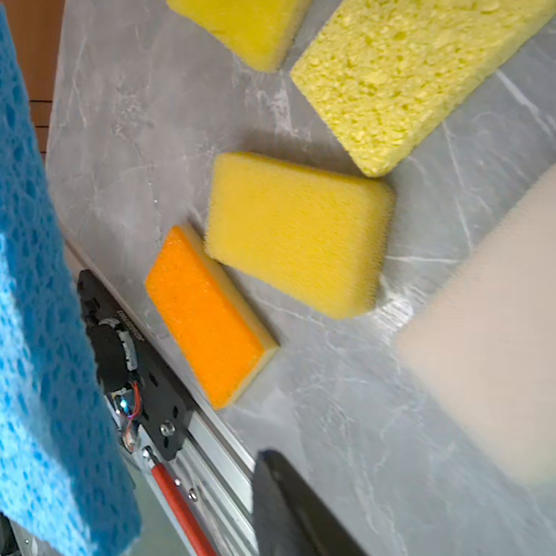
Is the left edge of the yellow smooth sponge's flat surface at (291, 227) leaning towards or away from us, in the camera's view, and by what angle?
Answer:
39 deg away.
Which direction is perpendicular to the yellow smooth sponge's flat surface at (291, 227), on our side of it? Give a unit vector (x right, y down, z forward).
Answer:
(-0.65, 0.12, -0.75)
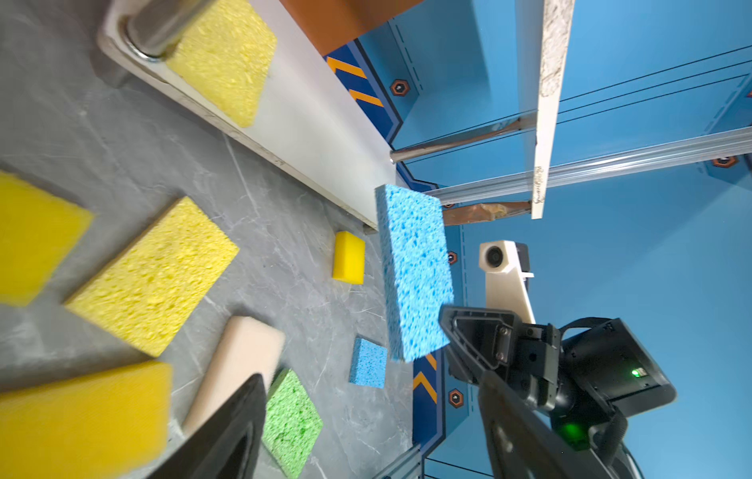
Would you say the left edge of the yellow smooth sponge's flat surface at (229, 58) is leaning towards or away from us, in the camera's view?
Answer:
Towards.
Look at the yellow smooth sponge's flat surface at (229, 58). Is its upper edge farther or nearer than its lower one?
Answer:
Farther.
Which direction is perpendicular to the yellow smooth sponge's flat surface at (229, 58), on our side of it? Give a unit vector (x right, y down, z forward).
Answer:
(0.88, -0.09, -0.46)
